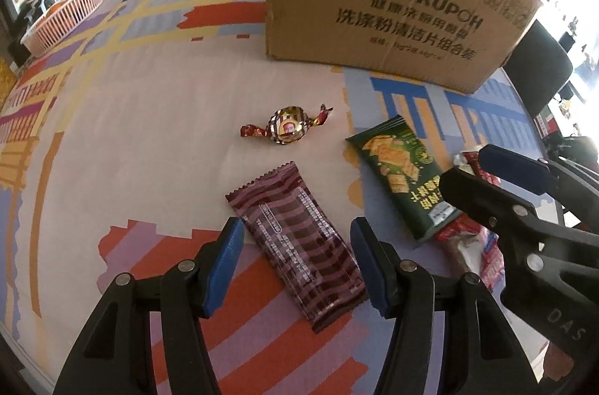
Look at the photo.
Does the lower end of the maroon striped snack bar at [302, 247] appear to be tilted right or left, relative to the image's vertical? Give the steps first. Ends: lower [346, 316]; upper [261, 176]
Result: Right
